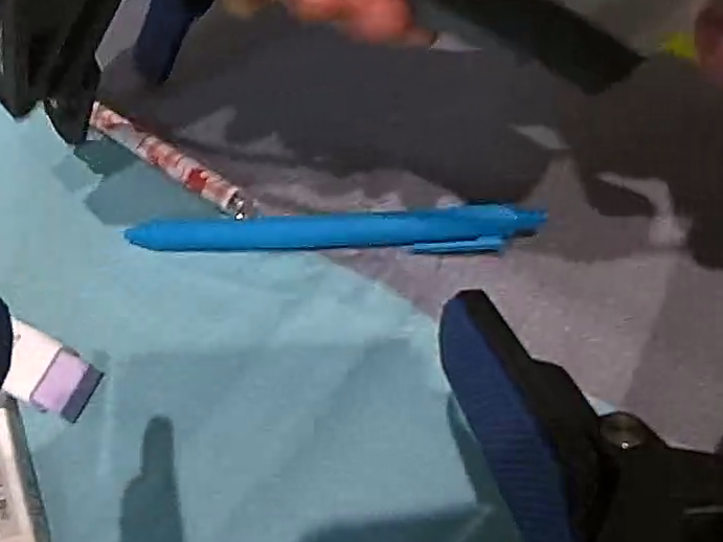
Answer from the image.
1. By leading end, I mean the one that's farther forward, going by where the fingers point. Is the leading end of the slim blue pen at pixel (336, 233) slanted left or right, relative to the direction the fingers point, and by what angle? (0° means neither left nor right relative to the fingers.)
left by 70 degrees
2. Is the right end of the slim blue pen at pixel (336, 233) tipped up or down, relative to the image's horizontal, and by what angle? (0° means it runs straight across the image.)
up by 2 degrees
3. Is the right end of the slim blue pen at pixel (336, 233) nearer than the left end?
yes
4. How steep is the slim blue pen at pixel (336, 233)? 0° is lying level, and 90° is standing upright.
1 degree
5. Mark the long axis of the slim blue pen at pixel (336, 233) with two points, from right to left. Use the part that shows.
(545, 223) and (126, 235)
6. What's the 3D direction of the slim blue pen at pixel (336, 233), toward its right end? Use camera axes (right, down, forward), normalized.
[0.99, -0.01, -0.17]
